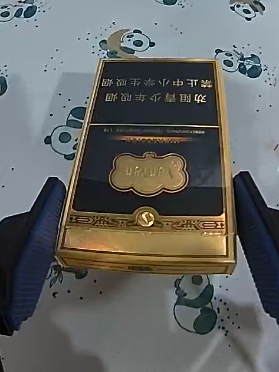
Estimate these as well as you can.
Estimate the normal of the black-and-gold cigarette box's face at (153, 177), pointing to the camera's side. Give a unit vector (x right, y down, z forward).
x=-0.07, y=-0.48, z=-0.88
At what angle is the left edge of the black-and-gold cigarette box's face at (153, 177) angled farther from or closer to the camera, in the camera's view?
3° farther from the camera
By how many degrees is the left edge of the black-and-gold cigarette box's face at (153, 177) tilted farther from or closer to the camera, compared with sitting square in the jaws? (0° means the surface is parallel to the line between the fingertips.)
4° farther from the camera
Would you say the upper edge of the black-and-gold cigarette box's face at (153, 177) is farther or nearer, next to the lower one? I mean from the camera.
farther
